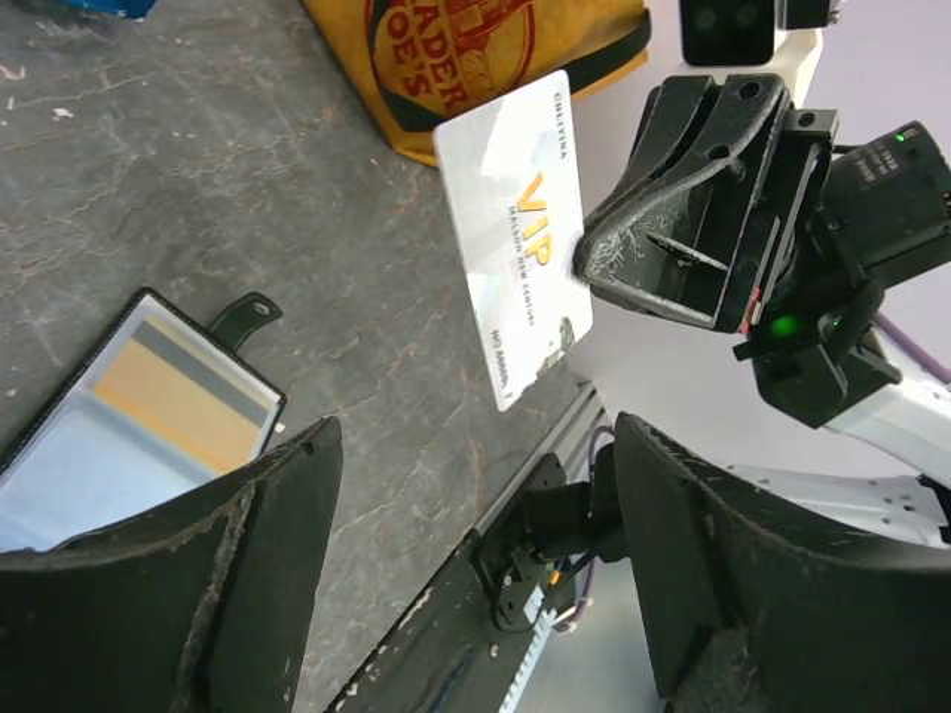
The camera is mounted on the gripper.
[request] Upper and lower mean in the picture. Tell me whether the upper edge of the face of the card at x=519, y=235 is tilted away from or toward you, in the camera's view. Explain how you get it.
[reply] Normal (right, down, forward): [0.72, 0.25, -0.64]
Result: Toward me
